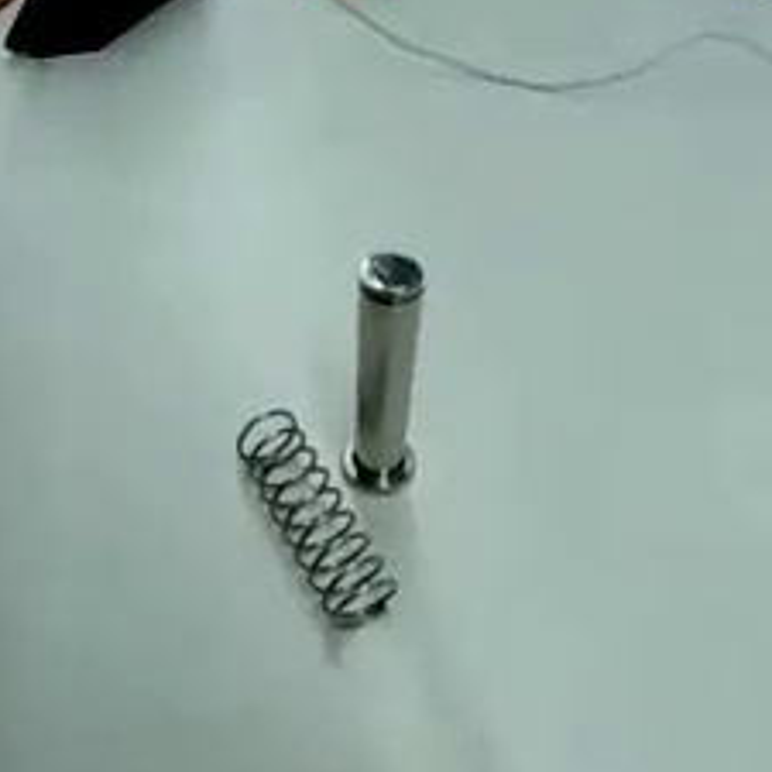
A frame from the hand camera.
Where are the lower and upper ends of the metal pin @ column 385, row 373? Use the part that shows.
column 378, row 492 and column 392, row 254
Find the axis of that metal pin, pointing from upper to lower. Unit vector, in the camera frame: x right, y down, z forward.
x=-0.04, y=0.67, z=0.75
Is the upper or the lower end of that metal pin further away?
the lower end
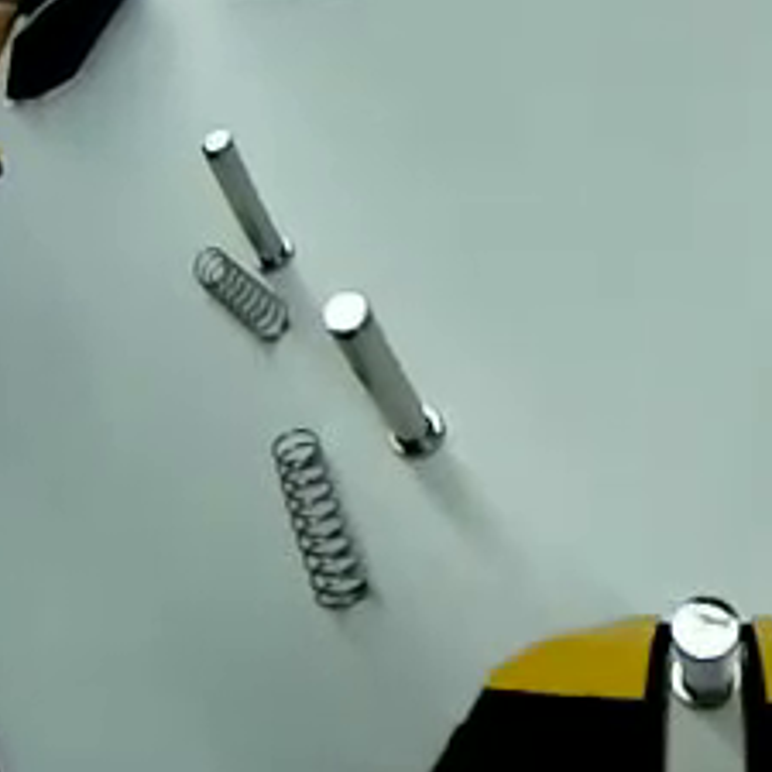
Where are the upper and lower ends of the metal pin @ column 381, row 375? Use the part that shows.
column 336, row 295 and column 430, row 452
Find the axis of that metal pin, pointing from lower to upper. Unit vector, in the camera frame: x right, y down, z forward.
x=-0.33, y=-0.54, z=-0.78
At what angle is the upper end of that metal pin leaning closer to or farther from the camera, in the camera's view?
51 degrees closer to the camera
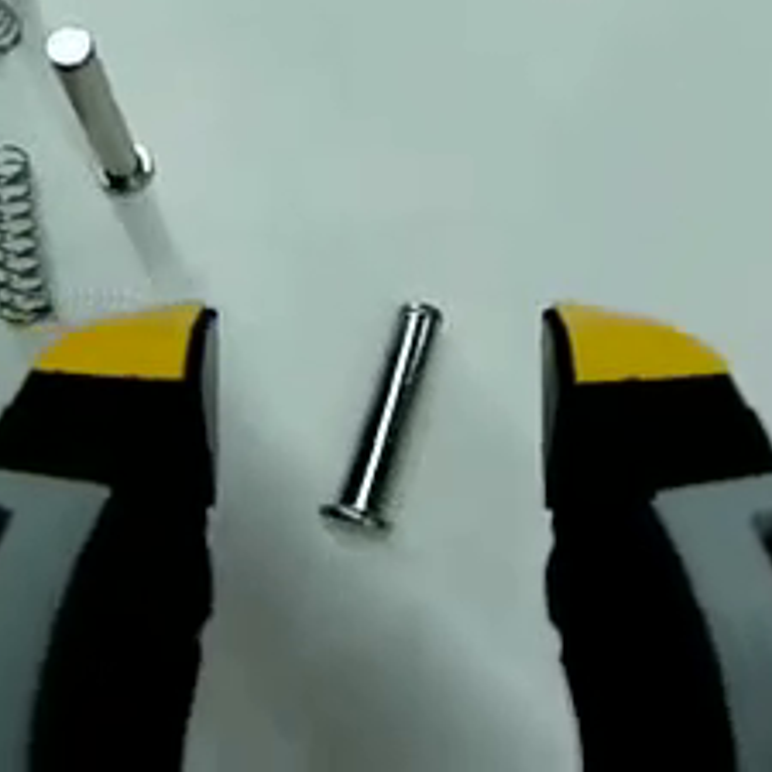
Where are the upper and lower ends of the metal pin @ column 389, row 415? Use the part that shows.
column 423, row 302 and column 352, row 525
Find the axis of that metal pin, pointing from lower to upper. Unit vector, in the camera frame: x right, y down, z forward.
x=0.27, y=-0.91, z=0.32
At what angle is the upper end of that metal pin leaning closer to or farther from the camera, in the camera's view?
17 degrees farther from the camera
